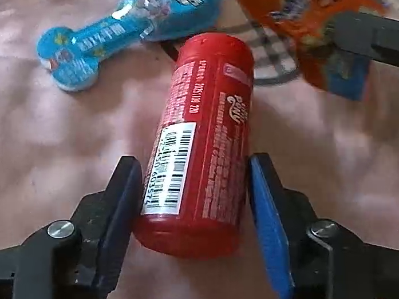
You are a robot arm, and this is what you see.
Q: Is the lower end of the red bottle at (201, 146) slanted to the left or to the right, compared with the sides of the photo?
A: Left
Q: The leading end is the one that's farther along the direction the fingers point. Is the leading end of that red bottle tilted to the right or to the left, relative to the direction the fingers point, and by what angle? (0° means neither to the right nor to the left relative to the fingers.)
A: 10 degrees right
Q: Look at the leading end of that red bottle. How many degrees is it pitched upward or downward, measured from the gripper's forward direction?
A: 29 degrees up
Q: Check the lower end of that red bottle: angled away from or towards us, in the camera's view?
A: Towards
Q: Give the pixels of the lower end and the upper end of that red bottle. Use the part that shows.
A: (182, 258) and (219, 32)
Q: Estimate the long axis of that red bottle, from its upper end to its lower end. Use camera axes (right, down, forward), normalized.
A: (-0.13, 0.82, -0.56)
